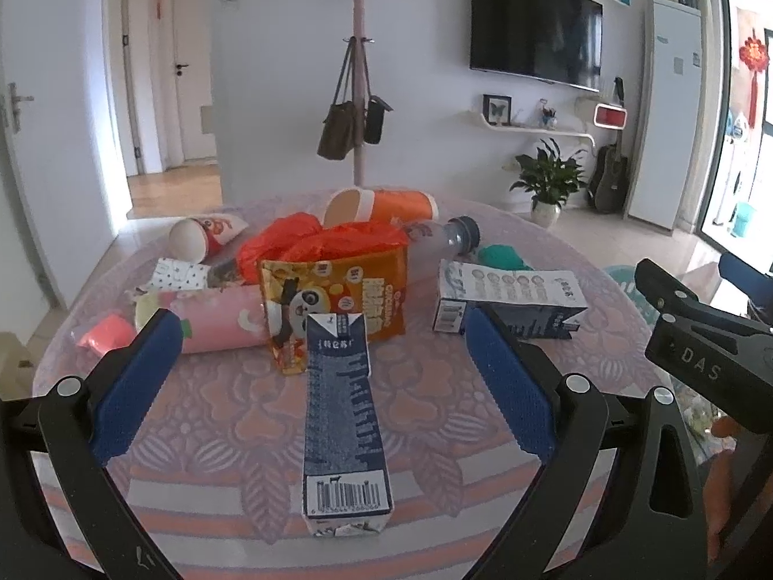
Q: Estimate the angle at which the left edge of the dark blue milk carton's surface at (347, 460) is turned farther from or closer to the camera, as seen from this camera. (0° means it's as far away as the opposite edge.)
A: 1° closer
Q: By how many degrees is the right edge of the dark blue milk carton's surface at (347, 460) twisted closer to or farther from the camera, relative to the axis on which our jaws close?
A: 3° closer
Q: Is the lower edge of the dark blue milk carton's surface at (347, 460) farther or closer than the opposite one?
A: Closer
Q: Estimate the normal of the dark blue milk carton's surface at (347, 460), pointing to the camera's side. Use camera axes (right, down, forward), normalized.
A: [0.06, -0.80, -0.60]
